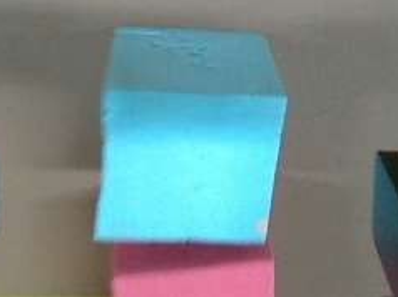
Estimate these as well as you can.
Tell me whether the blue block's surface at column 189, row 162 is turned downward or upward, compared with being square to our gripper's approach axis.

Downward.

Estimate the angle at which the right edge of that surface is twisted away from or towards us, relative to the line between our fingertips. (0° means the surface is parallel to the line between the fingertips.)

2 degrees away from us.

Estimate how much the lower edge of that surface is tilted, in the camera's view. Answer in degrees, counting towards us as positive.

-34

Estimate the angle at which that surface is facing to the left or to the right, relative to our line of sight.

1 degree to the left.

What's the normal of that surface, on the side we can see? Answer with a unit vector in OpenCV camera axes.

x=0.00, y=0.54, z=-0.84

